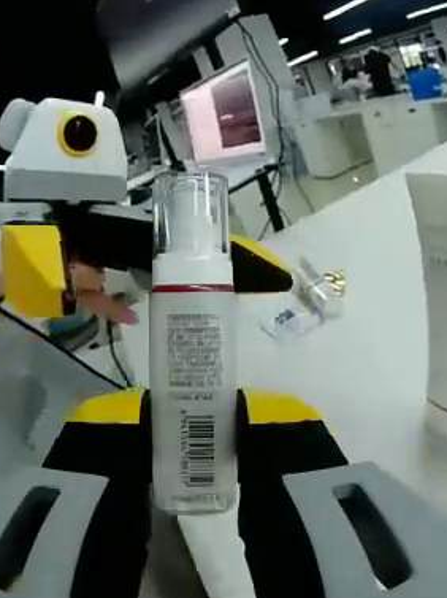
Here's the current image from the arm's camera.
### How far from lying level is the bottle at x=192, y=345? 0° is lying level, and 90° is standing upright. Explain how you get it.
Ends: upper x=193, y=173; lower x=192, y=513
Axis, lower to upper (right, down, forward): x=-0.01, y=-0.99, z=0.10
Up: x=-0.33, y=-0.83, z=-0.45
Result: 52°

